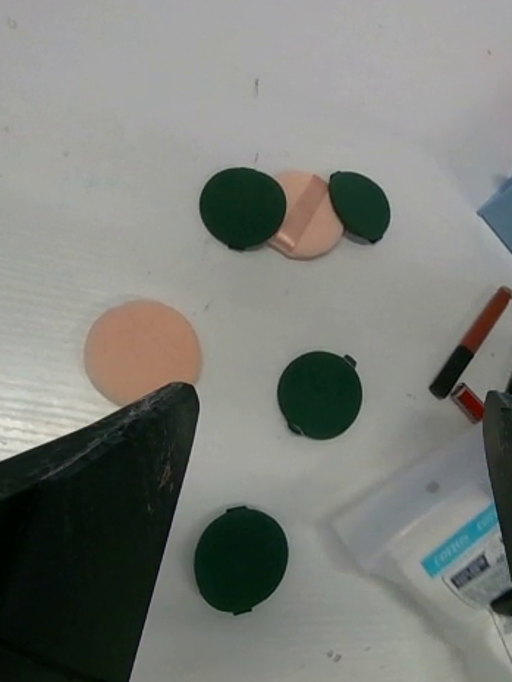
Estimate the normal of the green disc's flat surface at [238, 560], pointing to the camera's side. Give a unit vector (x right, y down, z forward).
x=0.31, y=-0.22, z=-0.92

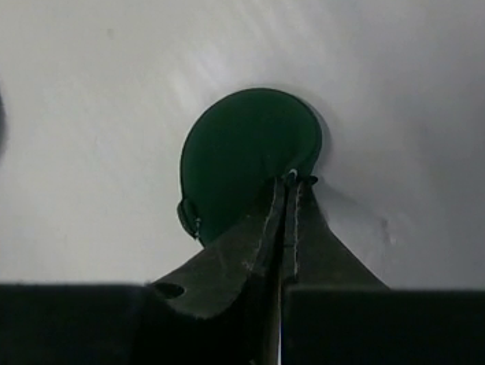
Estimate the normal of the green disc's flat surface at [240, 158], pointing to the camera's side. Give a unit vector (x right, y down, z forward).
x=-0.24, y=0.23, z=-0.94

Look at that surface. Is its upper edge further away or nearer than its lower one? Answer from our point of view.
Nearer.

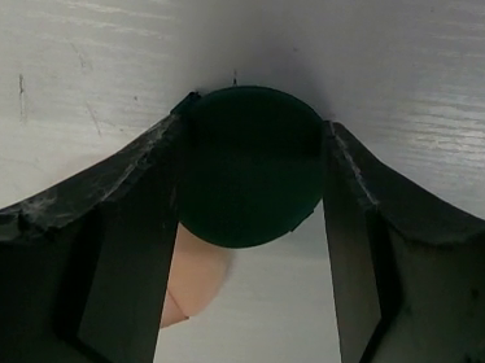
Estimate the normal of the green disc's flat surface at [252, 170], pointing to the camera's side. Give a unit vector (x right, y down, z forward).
x=0.00, y=0.44, z=-0.90

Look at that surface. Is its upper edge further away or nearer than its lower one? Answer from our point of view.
Nearer.

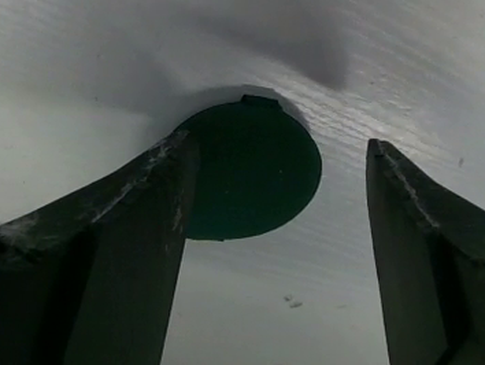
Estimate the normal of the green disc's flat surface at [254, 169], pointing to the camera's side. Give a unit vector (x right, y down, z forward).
x=0.10, y=0.58, z=-0.81

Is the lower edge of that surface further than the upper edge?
Yes.

